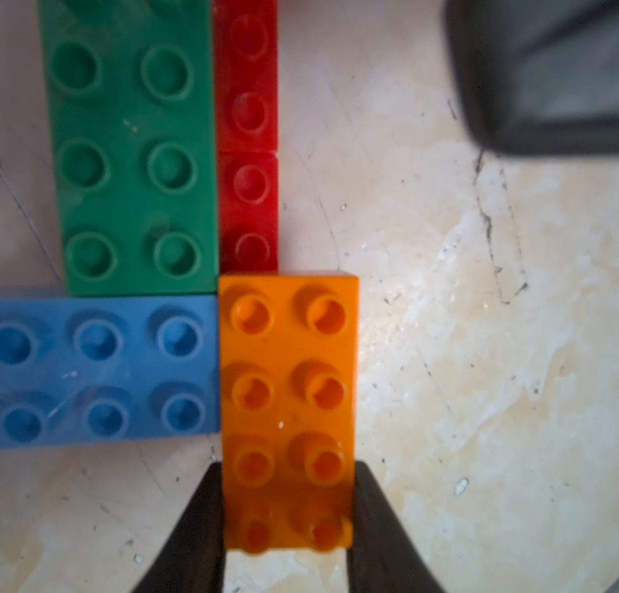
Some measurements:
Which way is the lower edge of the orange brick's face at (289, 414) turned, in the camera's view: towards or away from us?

away

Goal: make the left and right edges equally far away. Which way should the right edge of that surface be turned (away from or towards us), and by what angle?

turn it 6 degrees towards us

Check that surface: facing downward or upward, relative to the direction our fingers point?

up

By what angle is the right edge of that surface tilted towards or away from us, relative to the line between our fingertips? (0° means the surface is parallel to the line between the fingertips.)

5 degrees away

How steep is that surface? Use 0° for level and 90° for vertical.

6 degrees

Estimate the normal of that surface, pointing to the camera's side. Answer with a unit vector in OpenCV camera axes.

(0.15, 0.13, -0.98)

